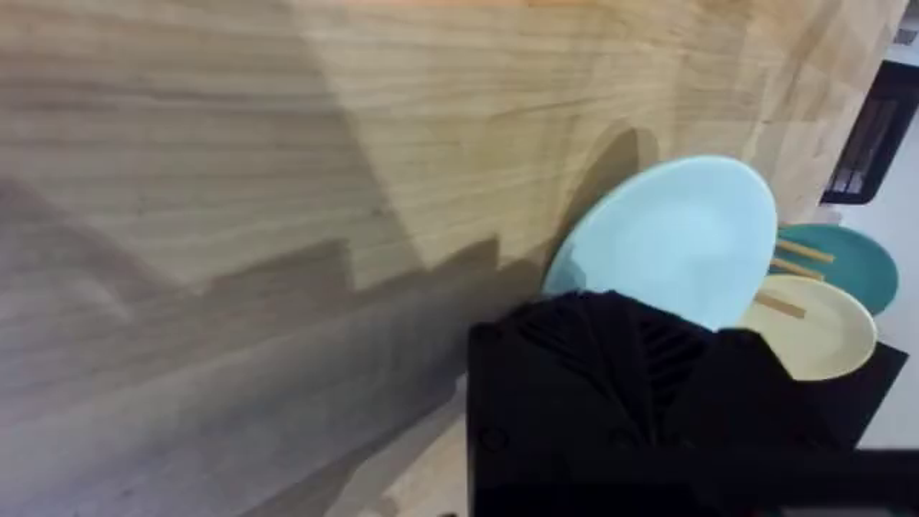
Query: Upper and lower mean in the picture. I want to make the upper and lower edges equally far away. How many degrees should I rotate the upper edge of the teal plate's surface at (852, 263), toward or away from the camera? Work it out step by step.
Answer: Normal (right, down, forward): x=-0.52, y=0.58, z=-0.62
Result: turn it away from the camera by 36 degrees
